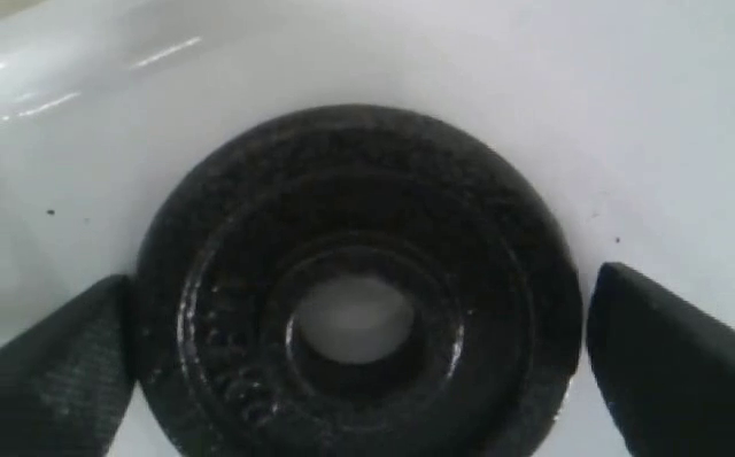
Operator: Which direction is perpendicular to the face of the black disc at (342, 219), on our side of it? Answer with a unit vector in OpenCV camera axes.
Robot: [0.04, 0.17, -0.99]
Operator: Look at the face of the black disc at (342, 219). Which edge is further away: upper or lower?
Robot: Lower
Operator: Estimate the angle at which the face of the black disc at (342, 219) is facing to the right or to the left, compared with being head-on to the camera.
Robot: 0 degrees
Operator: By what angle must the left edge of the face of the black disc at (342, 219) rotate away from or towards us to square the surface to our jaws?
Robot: Turn it 1 degree away from us
